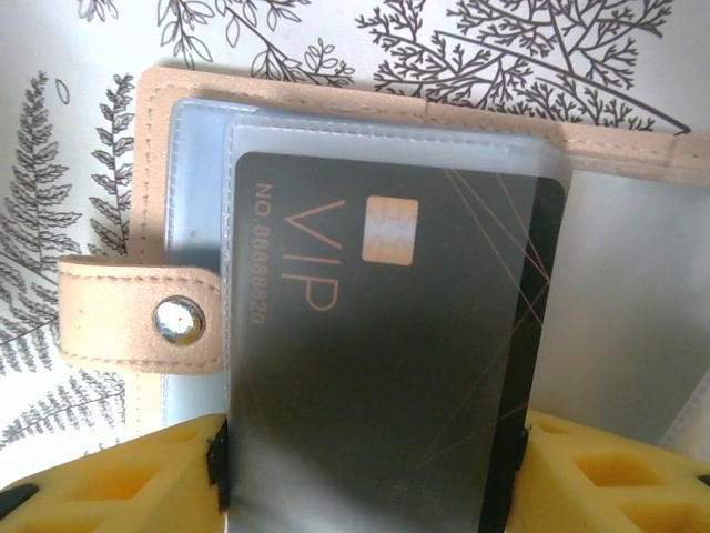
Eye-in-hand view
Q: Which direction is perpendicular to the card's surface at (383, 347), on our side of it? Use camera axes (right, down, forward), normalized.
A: (-0.11, 0.17, -0.98)
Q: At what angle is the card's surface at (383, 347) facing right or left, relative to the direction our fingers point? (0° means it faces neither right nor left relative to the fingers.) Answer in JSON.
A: {"direction": "left", "degrees": 6}
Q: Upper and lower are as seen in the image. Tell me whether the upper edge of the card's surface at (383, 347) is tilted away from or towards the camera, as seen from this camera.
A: towards
